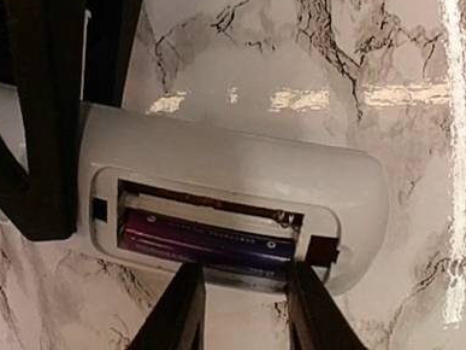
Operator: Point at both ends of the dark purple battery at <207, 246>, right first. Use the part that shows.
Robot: <292, 263> and <123, 225>
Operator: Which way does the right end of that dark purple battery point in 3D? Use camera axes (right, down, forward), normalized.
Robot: [0.98, 0.20, -0.08]
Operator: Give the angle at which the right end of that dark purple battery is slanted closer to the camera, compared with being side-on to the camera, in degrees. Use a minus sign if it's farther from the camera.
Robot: 6
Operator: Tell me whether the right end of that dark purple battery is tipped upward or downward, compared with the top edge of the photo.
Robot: downward
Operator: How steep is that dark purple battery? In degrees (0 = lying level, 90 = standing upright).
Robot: 9°
